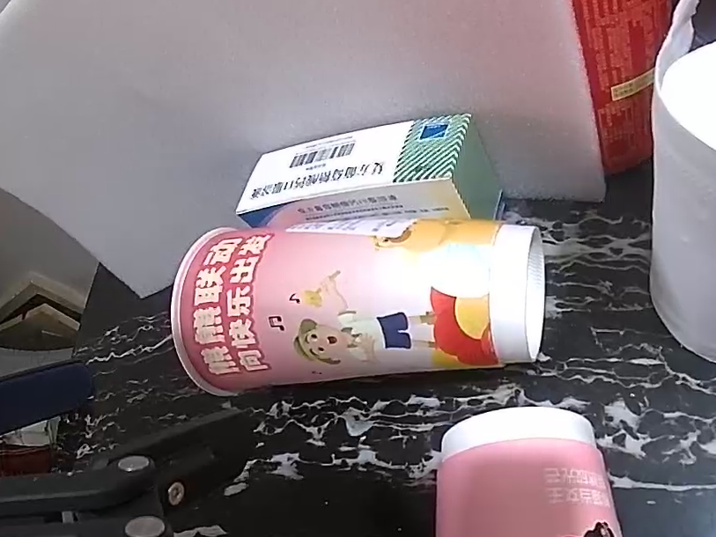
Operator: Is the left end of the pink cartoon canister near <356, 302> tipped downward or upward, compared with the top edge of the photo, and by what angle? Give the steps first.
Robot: Ends: left <172, 326>; right <543, 294>
Result: 5° down
